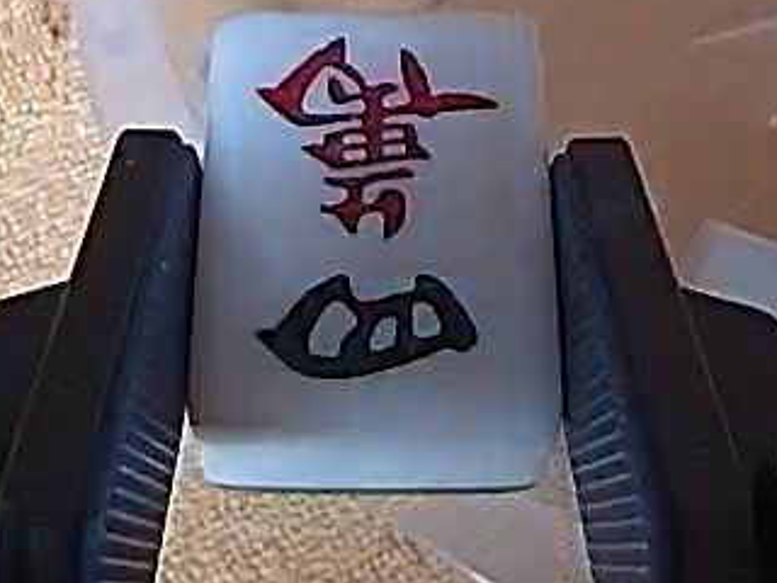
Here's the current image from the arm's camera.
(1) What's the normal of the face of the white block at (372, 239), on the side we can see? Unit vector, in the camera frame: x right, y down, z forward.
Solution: x=0.03, y=-0.37, z=-0.93
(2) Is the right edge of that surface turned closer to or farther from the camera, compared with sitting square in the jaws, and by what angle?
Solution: 0 deg.
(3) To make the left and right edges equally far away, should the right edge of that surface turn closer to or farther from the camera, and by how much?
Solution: Turn it closer to the camera by 1 deg.
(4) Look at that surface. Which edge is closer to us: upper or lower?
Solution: The lower edge.
